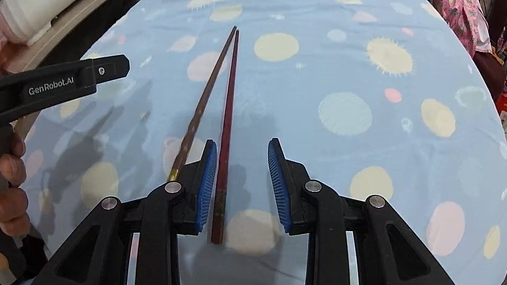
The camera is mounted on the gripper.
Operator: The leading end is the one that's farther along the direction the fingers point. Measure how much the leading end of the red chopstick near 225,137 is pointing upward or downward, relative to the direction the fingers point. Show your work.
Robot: Ends: upper 237,29; lower 216,244
Axis, lower to upper (right, down, forward): [0.02, -0.88, 0.47]
Fingers: [-0.05, -0.47, 0.88]
Result: 34 degrees upward
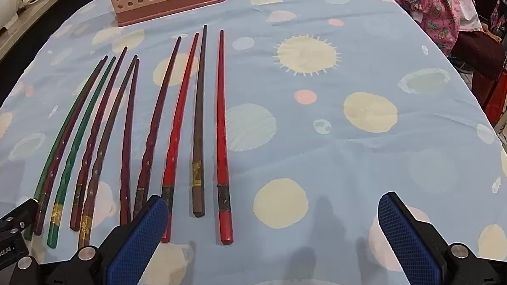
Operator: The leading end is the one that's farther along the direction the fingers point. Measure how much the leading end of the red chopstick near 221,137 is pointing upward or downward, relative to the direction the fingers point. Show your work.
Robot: Ends: upper 221,30; lower 226,244
Axis, lower to upper (right, down, forward): [-0.10, -0.80, 0.59]
Fingers: [0.07, -0.32, 0.95]
Result: 35 degrees upward
